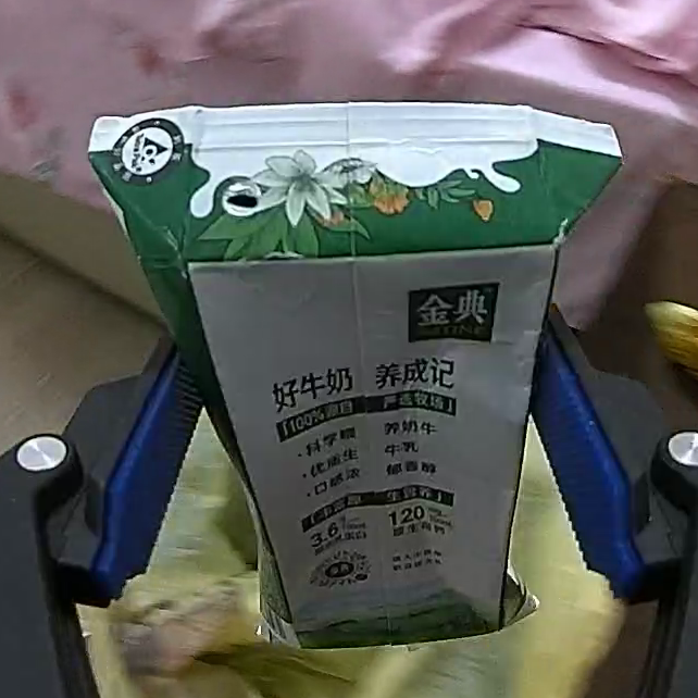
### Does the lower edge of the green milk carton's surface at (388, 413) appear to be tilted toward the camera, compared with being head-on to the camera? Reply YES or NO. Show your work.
Normal (right, down, forward): (0.02, 0.61, -0.79)
Result: NO

